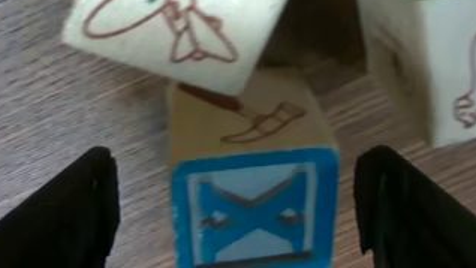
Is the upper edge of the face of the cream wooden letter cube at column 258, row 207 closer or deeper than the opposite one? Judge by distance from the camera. Closer
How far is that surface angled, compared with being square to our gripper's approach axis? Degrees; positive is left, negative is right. -7
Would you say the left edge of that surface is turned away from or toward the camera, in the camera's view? Toward
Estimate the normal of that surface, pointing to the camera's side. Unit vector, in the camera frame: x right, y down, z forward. x=0.11, y=0.55, z=-0.83
